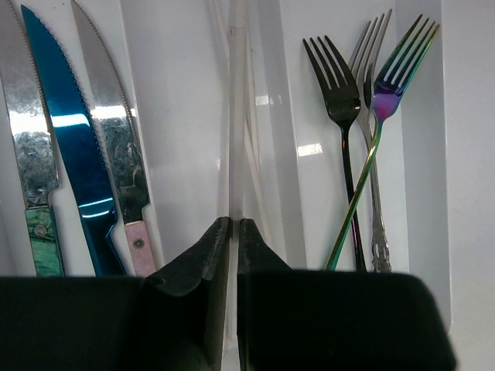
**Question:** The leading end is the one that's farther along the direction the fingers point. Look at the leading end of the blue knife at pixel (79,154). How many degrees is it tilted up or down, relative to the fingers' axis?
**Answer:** 49° up

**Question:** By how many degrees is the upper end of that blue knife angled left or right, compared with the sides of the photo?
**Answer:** 16° left

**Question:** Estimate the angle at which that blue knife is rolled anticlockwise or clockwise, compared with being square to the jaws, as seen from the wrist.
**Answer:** 15° anticlockwise

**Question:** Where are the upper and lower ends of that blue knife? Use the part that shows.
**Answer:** (36,6) and (115,277)

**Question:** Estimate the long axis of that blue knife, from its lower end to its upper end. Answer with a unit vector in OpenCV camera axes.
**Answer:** x=-0.20, y=-0.97, z=-0.15

